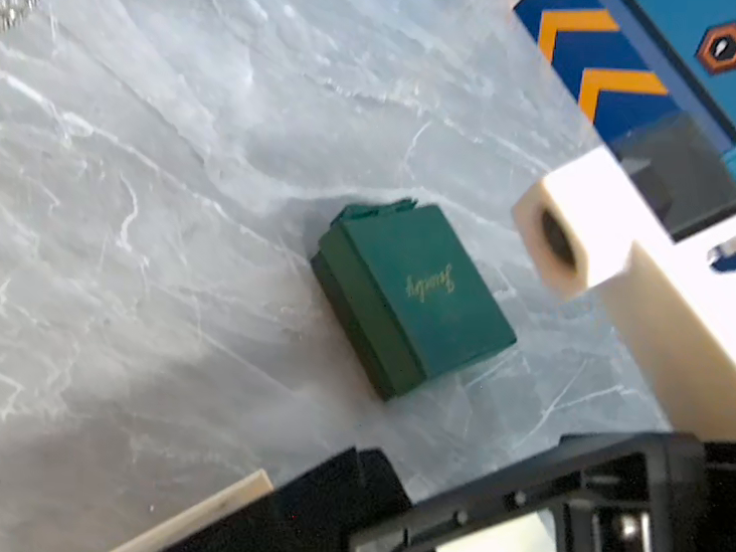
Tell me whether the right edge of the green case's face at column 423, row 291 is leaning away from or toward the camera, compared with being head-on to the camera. Away
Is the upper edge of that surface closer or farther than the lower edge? Farther
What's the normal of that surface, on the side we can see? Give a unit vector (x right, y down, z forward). x=0.60, y=-0.51, z=-0.61
